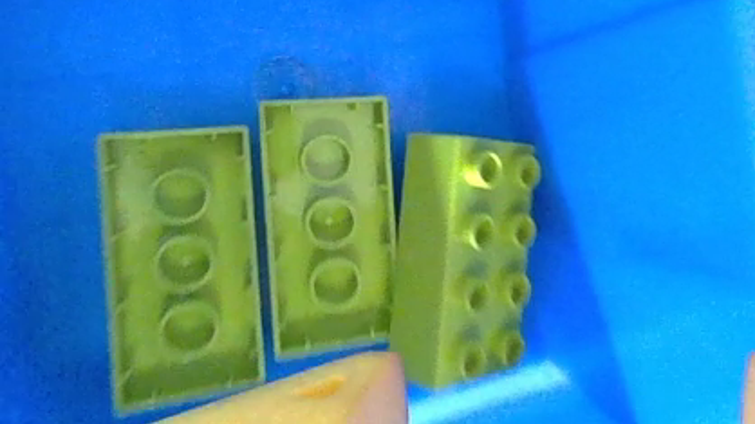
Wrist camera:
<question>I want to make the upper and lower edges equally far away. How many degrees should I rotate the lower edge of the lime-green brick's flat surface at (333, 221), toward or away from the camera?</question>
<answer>turn it 3° toward the camera</answer>
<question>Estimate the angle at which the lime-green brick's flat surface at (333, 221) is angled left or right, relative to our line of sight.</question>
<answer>5° right</answer>
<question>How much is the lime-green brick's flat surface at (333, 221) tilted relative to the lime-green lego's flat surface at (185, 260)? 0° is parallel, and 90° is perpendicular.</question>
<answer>0°</answer>
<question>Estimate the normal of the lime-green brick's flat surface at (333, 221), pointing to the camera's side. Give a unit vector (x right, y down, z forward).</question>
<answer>[0.14, 0.05, -0.99]</answer>
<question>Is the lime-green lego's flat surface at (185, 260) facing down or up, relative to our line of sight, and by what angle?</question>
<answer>6° down</answer>
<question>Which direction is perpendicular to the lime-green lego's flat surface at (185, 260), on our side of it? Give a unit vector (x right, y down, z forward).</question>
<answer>[0.14, 0.04, -0.99]</answer>
